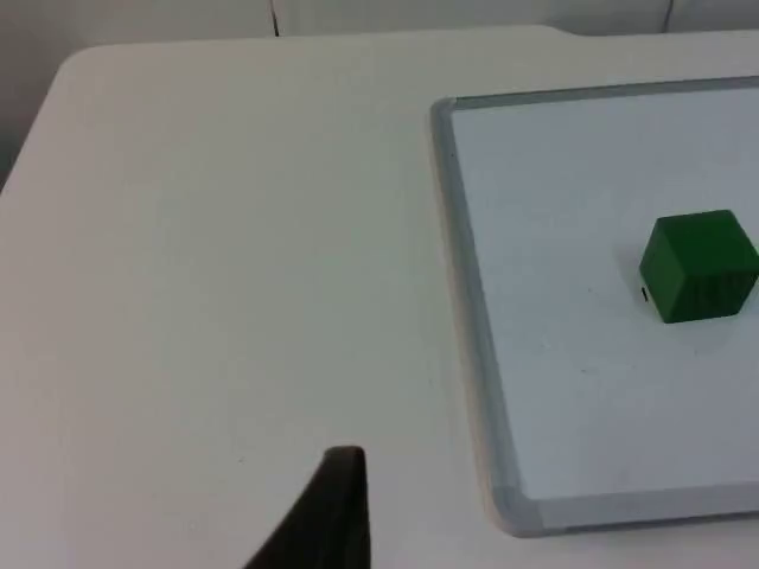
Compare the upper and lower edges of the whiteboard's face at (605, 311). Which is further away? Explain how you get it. Normal (right, down, forward): x=-0.04, y=-0.66, z=-0.75
Result: The upper edge.
